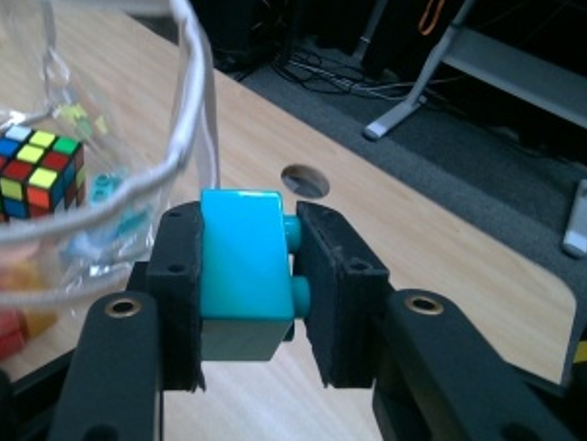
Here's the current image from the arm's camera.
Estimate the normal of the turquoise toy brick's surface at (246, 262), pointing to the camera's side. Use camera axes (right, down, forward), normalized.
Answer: [0.19, -0.60, -0.78]
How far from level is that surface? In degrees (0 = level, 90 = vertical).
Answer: 9 deg
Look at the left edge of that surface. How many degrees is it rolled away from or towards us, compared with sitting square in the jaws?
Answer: 2 deg towards
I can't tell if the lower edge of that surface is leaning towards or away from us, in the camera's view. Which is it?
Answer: Towards
